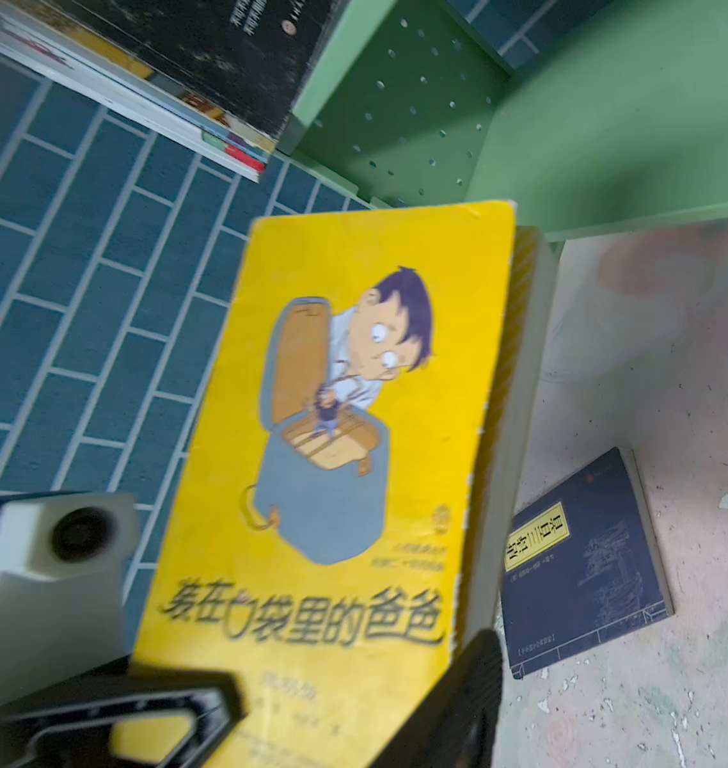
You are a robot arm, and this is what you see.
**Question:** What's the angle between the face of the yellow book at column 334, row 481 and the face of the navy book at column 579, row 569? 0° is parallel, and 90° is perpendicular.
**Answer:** 26 degrees

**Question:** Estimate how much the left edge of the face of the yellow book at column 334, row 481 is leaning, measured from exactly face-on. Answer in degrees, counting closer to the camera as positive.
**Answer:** -45

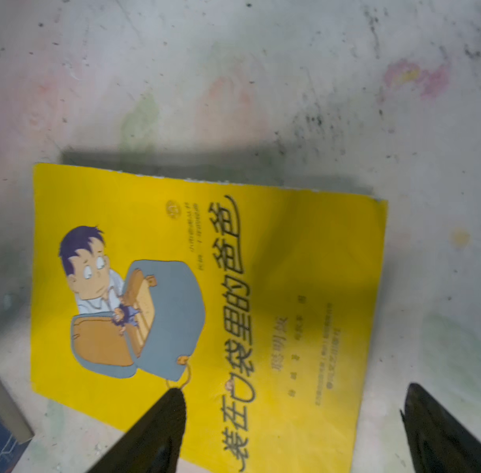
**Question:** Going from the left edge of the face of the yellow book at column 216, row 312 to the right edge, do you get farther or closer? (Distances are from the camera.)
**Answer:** closer

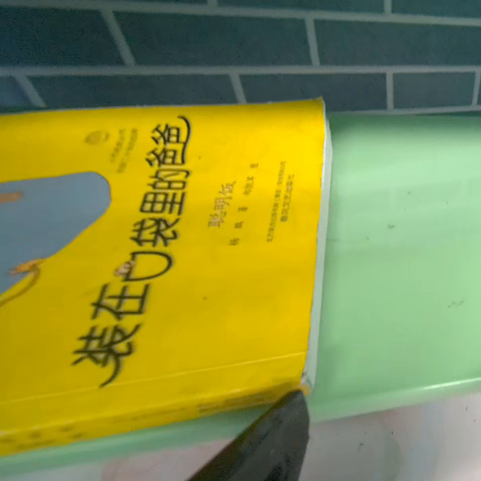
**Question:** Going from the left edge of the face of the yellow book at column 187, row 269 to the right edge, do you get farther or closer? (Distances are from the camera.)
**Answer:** closer

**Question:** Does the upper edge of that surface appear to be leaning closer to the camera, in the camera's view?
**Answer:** no

